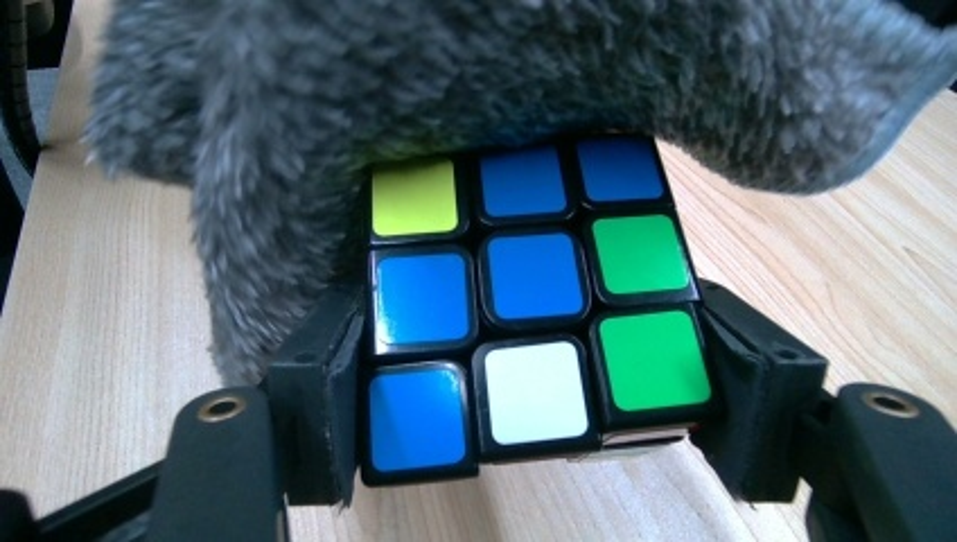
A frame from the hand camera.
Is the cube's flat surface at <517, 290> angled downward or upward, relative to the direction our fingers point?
up
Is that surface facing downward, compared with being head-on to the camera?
no
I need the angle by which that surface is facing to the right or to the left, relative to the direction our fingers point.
left by 1 degree
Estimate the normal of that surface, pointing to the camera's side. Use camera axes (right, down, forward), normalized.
(-0.01, -0.32, -0.95)
